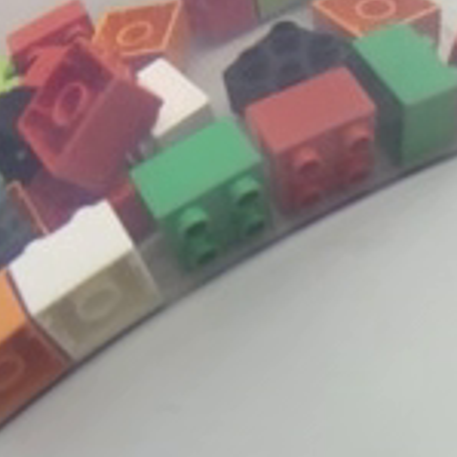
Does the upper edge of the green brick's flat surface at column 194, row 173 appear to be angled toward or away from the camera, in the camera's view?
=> toward
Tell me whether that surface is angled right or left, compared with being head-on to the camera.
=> right
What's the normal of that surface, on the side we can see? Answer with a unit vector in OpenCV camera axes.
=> x=0.46, y=0.69, z=-0.56
